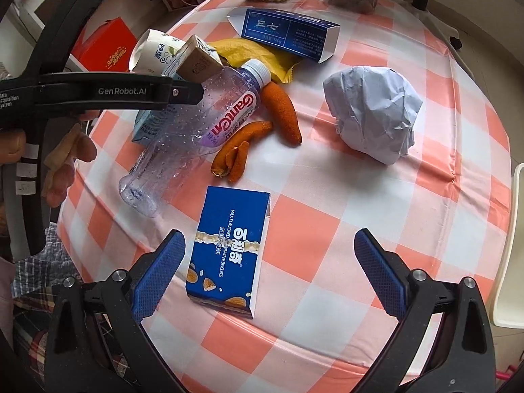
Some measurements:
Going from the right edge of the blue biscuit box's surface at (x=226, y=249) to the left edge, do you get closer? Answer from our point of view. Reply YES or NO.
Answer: NO
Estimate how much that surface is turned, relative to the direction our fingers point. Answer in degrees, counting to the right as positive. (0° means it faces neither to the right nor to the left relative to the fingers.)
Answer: -11
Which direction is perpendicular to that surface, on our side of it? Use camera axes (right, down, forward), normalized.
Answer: [-0.20, -0.27, -0.94]
